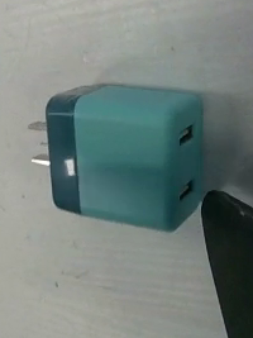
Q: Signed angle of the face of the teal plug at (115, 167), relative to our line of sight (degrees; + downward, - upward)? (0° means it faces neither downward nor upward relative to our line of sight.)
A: 18
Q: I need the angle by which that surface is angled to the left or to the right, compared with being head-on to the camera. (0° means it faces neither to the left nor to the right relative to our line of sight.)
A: 30° to the left.
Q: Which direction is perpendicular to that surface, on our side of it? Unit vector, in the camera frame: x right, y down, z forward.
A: (-0.46, 0.27, -0.84)
